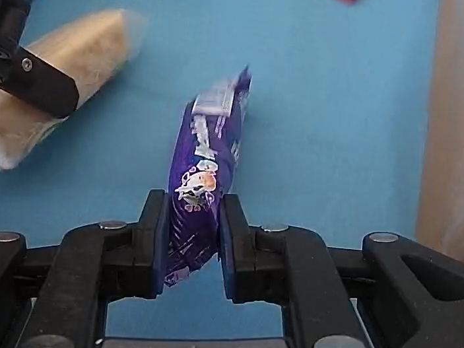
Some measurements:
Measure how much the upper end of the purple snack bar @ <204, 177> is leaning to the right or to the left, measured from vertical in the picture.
13 deg right.

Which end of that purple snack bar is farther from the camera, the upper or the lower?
Upper.

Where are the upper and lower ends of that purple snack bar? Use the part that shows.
<228, 65> and <178, 288>

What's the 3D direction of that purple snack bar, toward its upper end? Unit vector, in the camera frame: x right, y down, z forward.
(0.10, -0.66, 0.75)

